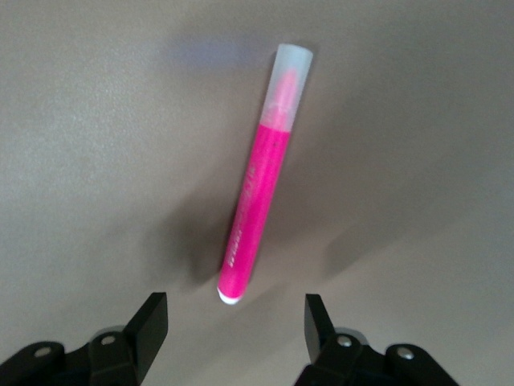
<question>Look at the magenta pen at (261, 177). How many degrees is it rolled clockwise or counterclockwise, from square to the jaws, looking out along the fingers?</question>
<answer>Clockwise by 15°</answer>
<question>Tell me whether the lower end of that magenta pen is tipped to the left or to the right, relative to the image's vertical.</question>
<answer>To the left</answer>
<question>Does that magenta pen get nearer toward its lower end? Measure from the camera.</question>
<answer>No</answer>
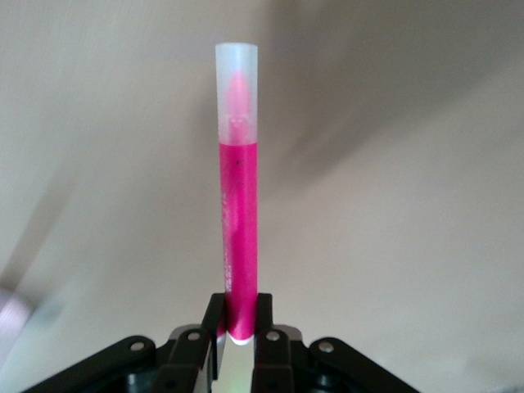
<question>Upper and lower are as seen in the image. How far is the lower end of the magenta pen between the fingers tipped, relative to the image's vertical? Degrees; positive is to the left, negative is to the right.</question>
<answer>-1</answer>
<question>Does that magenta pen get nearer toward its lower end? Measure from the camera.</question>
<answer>No</answer>
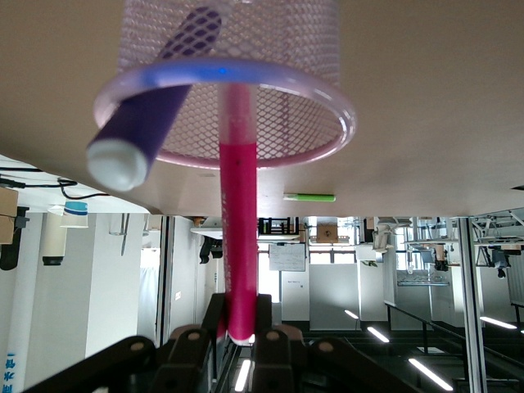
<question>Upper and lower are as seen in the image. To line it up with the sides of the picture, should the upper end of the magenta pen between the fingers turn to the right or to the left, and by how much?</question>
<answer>Turn it to the right by 2°</answer>
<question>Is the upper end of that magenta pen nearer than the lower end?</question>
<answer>Yes</answer>
